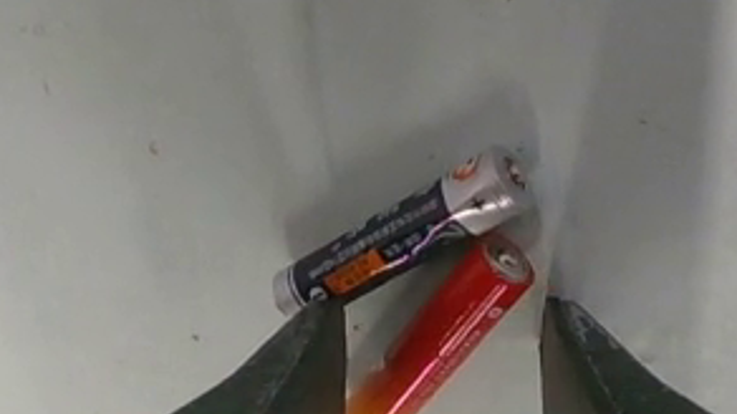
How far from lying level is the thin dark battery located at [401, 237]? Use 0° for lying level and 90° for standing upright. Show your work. Ends: right [524, 173]; left [276, 302]
Axis, left to right (right, down, forward): [0.80, -0.44, -0.40]
Up: [-0.29, 0.44, -0.85]
Result: 5 deg
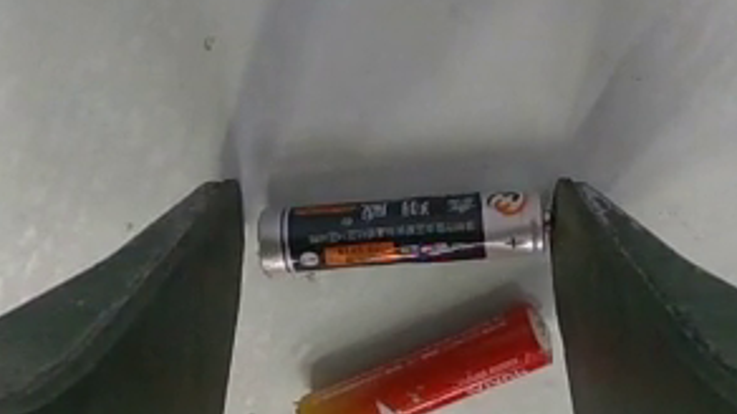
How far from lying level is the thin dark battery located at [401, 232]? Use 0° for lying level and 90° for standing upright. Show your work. Ends: right [544, 222]; left [258, 242]
Axis, left to right (right, down, forward): [1.00, -0.07, -0.04]
Up: [-0.04, 0.57, -0.82]
Result: 3 deg
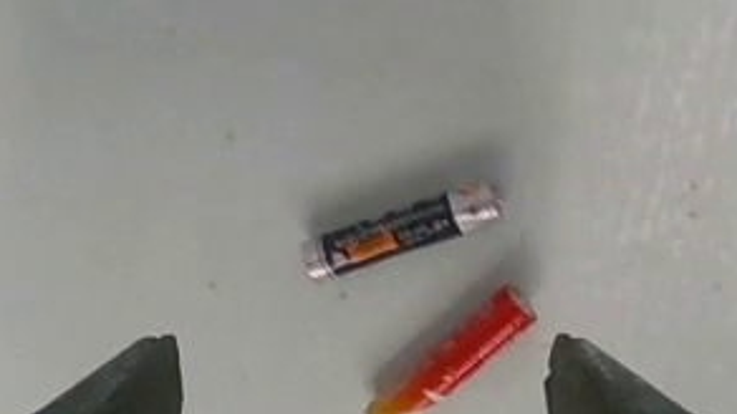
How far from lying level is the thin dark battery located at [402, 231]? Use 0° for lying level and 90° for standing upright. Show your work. Ends: left [304, 264]; right [500, 198]
Axis, right to left (right, down, forward): [-0.92, 0.32, 0.21]
Up: [-0.11, 0.30, -0.95]
Result: 0 deg
